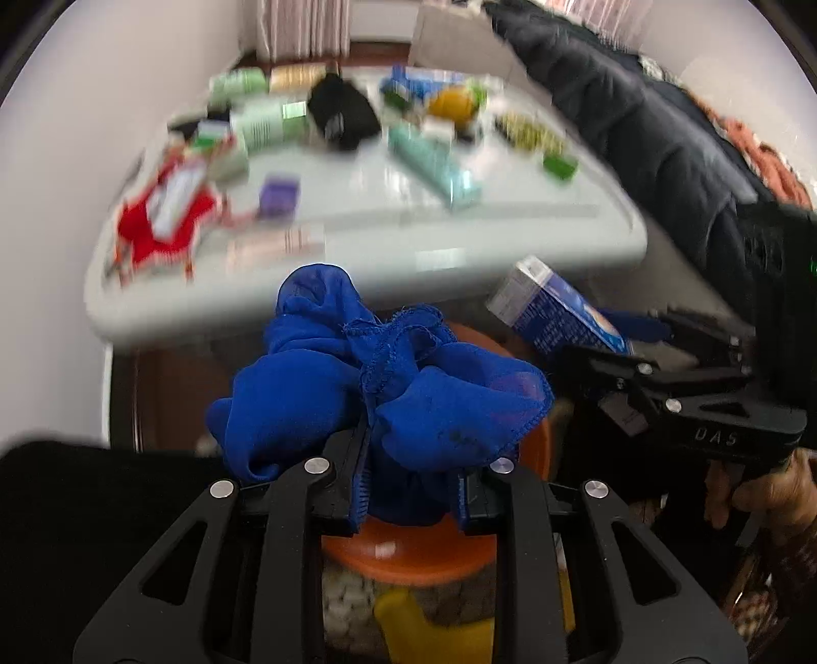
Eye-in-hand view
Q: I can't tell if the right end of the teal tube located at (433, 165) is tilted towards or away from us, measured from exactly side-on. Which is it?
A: Towards
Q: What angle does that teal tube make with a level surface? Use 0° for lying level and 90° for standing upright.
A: 5°
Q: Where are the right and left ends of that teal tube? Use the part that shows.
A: (475, 203) and (389, 130)
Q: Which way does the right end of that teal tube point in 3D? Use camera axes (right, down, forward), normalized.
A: (0.62, 0.76, -0.18)
